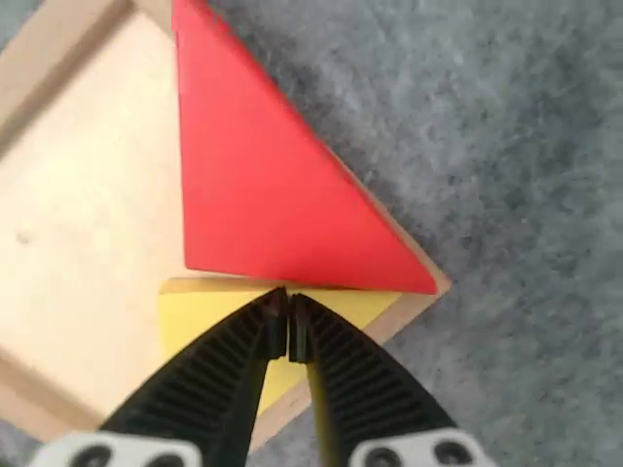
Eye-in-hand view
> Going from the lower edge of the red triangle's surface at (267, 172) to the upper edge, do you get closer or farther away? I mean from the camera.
closer
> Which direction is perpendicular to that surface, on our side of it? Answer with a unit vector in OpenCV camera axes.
[0.03, 0.43, -0.90]
